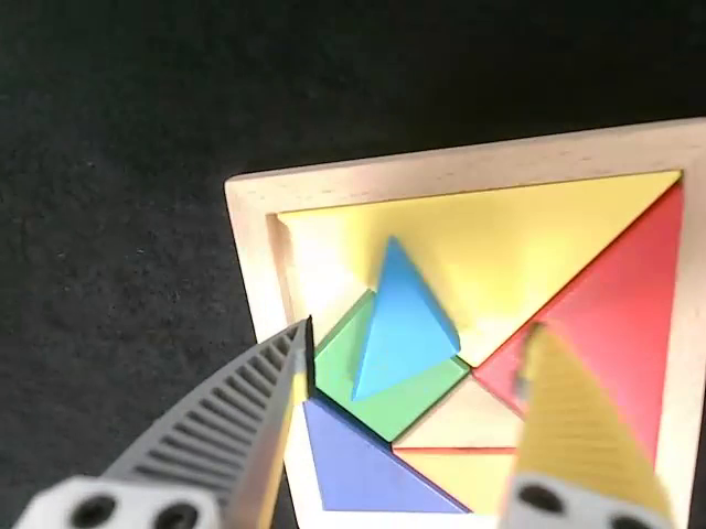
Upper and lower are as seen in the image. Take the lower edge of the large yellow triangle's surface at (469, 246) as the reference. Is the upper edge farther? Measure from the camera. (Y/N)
N
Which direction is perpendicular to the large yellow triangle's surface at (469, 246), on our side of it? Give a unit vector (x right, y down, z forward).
(-0.14, 0.35, -0.92)
